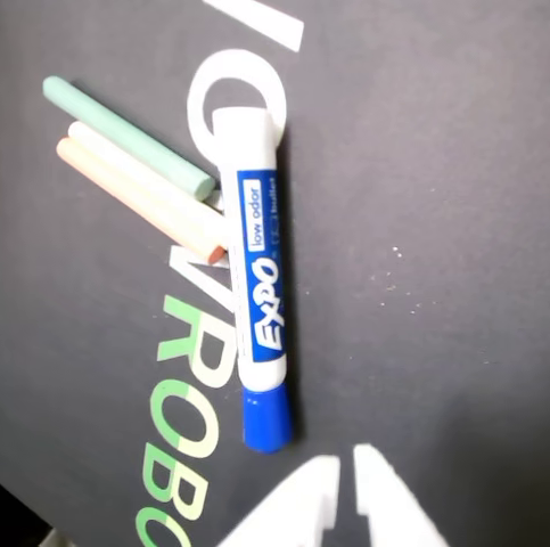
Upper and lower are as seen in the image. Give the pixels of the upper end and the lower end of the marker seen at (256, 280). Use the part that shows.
(243, 107) and (267, 452)
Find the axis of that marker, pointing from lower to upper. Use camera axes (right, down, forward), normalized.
x=-0.05, y=-0.97, z=-0.25
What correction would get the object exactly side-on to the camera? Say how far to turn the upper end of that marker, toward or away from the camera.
turn it away from the camera by 18°
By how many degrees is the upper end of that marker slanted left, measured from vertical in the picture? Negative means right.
4
